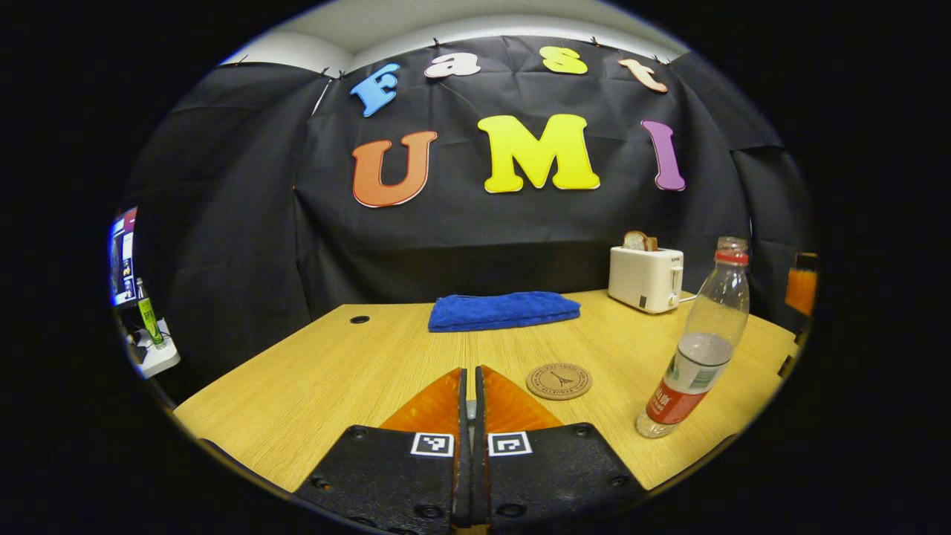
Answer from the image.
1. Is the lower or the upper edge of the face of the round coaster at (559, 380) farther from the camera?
the upper edge
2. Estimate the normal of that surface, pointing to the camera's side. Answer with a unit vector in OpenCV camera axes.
(-0.11, -0.98, -0.15)
